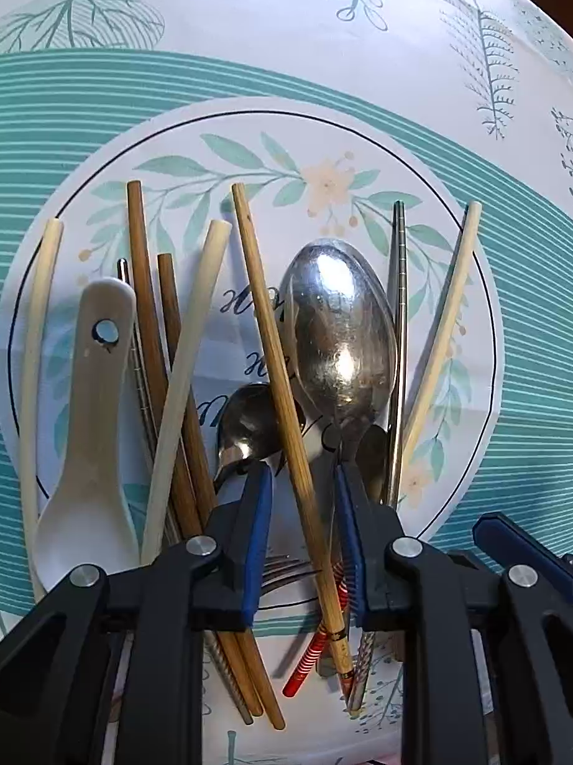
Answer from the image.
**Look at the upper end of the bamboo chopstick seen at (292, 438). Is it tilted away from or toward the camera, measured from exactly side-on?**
Toward.

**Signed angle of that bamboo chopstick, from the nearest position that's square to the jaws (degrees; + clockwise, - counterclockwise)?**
-13

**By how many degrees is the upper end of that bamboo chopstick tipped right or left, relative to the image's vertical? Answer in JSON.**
{"direction": "left", "degrees": 13}

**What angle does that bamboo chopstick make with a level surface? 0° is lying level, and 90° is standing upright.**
6 degrees.

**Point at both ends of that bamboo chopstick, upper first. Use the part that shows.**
(237, 182) and (351, 690)

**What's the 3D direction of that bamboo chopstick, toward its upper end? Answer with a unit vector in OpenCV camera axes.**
(-0.21, -0.97, -0.10)

